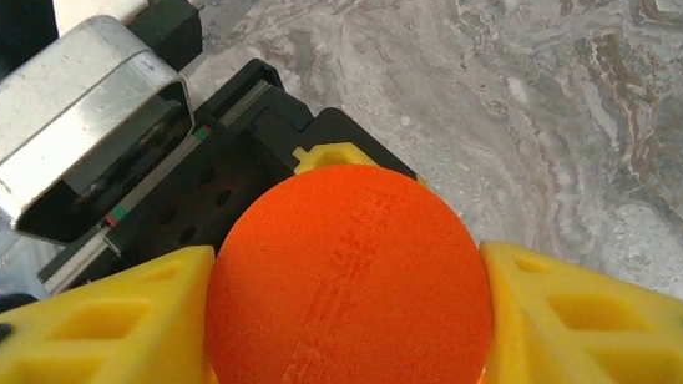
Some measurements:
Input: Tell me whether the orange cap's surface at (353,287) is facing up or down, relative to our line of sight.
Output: Up.
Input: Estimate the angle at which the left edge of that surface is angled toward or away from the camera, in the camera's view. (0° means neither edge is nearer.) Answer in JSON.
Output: {"direction": "toward", "degrees": 1}
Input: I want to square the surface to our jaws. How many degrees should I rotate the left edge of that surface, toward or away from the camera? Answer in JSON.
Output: {"turn": "away", "degrees": 1}
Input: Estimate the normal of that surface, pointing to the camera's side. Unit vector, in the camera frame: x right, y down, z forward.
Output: (0.00, -0.32, -0.95)
